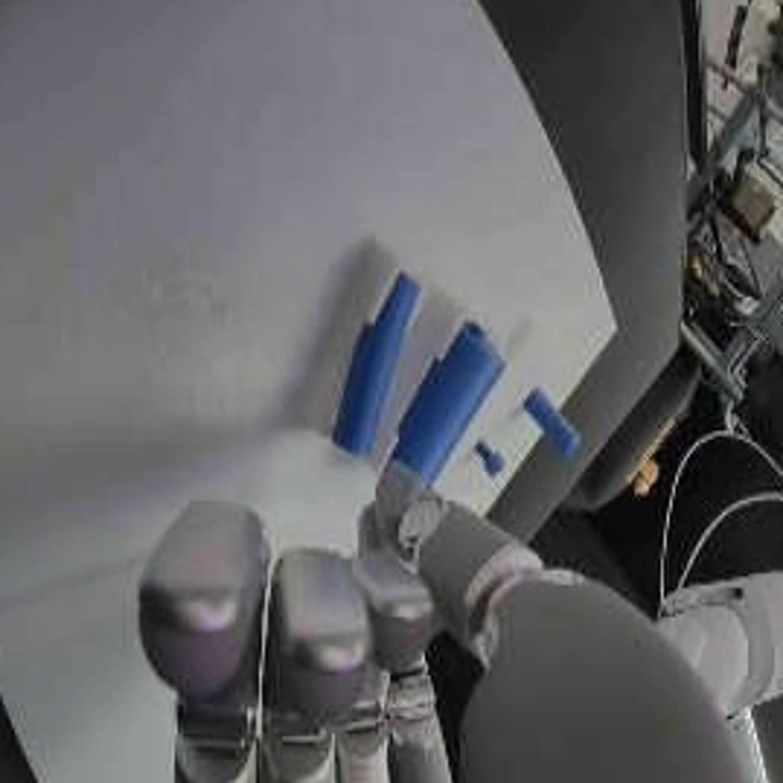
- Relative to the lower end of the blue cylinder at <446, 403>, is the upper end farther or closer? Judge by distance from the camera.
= Closer
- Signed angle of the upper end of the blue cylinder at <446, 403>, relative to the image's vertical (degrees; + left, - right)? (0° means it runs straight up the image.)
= -33
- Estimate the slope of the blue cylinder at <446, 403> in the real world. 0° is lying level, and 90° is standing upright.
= 3 degrees
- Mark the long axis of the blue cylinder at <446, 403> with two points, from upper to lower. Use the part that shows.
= <489, 338> and <405, 468>
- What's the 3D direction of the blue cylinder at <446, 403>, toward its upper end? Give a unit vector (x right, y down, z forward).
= (0.54, -0.78, -0.33)
